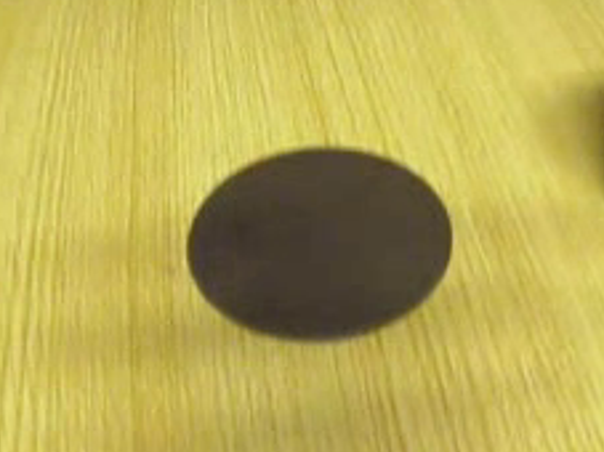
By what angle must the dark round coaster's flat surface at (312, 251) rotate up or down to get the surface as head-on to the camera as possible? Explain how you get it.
Normal (right, down, forward): x=-0.05, y=-0.64, z=-0.76
Result: Turn it 38 degrees down.
